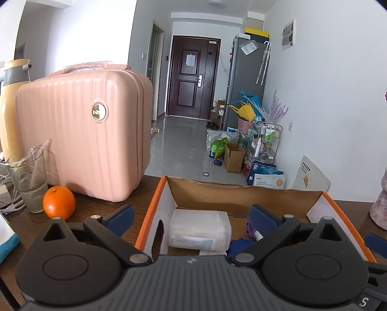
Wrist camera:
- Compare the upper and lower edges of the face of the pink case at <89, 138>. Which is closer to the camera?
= upper
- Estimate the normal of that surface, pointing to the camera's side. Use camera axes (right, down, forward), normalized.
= [-0.04, 0.42, -0.91]
